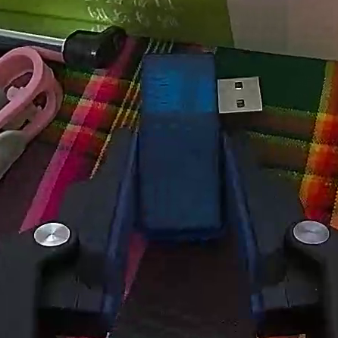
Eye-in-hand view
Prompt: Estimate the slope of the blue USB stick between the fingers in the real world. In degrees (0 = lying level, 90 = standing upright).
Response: 4 degrees

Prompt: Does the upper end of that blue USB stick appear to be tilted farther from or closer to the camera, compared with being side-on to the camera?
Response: farther

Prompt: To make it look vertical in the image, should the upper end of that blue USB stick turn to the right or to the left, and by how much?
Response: turn it right by 2 degrees

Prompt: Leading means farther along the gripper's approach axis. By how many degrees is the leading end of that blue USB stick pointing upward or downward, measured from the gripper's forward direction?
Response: up by 40 degrees

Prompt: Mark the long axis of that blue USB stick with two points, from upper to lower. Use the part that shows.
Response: (174, 51) and (182, 242)

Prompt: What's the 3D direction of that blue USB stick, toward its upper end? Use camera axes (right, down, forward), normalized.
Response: (-0.03, -0.95, 0.31)

